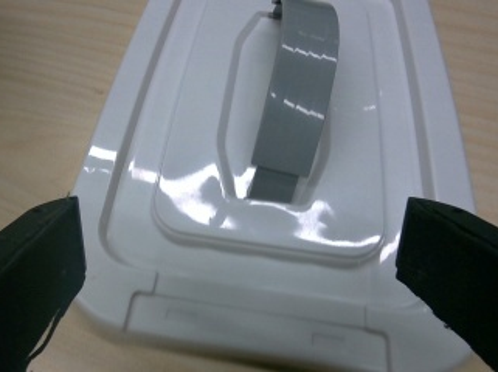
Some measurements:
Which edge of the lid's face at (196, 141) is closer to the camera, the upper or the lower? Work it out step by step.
Normal (right, down, forward): [0.06, -0.50, -0.86]
Result: lower
